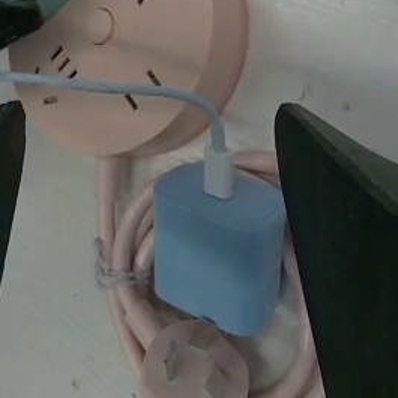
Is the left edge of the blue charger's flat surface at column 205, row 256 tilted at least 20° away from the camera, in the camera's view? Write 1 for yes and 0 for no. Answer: 1
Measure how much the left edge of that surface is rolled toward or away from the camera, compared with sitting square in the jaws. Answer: away by 39°
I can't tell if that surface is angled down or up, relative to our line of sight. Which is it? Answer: down
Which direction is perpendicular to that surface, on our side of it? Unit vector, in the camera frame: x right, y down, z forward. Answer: [-0.58, 0.31, -0.76]
